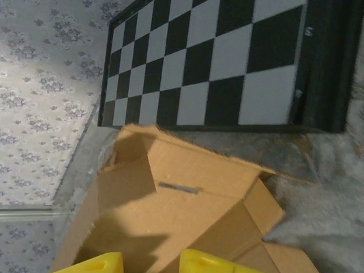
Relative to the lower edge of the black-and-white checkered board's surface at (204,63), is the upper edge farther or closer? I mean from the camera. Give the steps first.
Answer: Normal (right, down, forward): (-0.77, -0.13, -0.63)
Result: Farther
